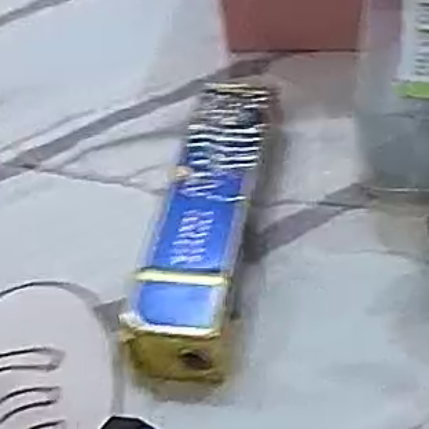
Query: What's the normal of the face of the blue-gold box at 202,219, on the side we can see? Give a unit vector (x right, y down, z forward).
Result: x=-0.16, y=-0.70, z=-0.70
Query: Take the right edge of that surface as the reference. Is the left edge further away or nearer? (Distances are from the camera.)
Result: Further away.
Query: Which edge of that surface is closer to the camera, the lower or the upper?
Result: The lower edge.
